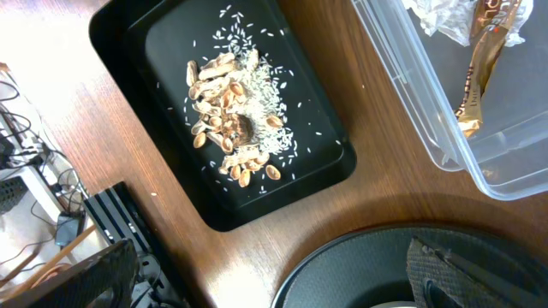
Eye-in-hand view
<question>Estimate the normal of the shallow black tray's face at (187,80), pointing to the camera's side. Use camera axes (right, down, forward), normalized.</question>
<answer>(-0.17, 0.27, -0.95)</answer>
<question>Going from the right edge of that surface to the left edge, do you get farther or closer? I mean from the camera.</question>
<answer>Farther</answer>
